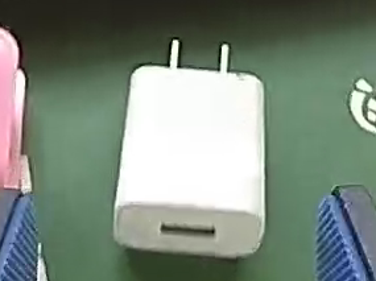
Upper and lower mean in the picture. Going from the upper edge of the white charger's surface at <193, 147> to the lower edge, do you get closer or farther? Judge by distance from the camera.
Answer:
Closer.
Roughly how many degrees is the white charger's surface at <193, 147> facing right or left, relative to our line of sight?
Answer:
Right by 6 degrees.
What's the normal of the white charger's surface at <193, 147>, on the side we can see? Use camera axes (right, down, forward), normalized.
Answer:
[0.09, -0.57, -0.81]
